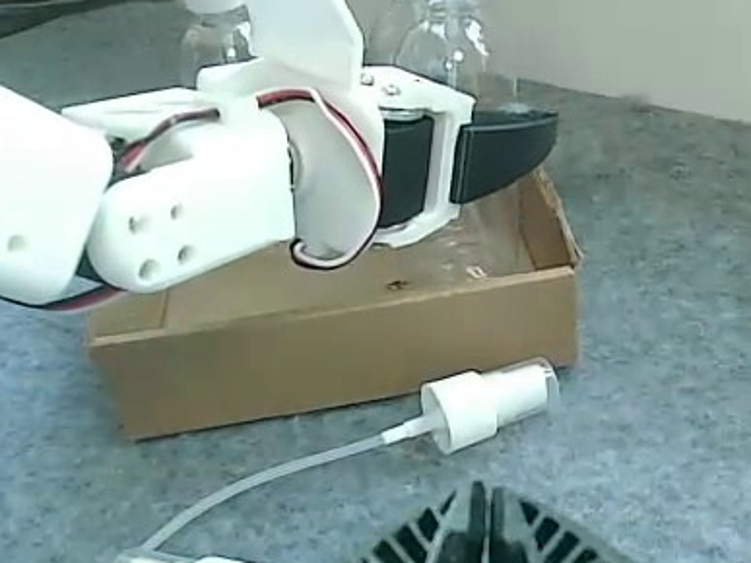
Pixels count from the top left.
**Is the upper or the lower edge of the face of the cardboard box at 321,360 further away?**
The lower edge.

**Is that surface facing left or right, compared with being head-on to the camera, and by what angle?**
0 degrees.

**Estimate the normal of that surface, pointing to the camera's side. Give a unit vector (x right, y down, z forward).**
(0.05, 0.57, -0.82)

